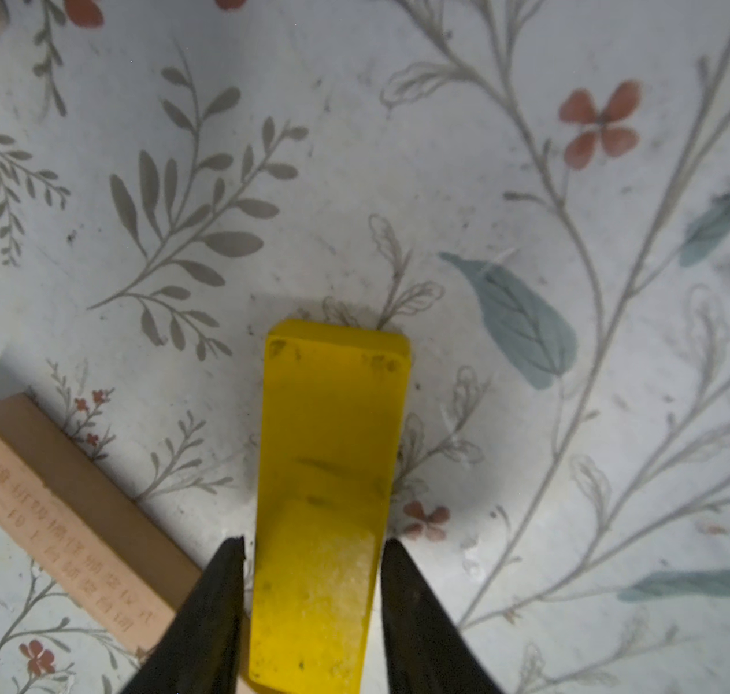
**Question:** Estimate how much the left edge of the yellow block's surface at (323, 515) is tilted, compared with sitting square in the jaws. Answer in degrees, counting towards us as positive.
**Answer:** -9

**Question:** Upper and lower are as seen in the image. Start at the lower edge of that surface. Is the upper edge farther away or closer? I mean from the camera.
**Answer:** Closer.

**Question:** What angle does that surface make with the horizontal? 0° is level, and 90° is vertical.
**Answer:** 3°.

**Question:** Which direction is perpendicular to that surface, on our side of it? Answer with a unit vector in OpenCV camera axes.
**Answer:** [-0.04, 0.25, -0.97]

